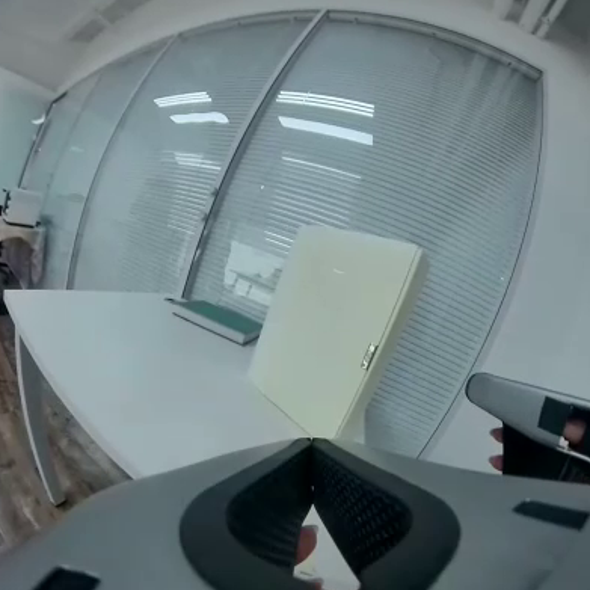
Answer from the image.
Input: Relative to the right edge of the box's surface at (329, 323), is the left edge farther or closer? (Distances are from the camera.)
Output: farther
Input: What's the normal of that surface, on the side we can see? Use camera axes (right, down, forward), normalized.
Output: [-0.68, -0.19, -0.71]
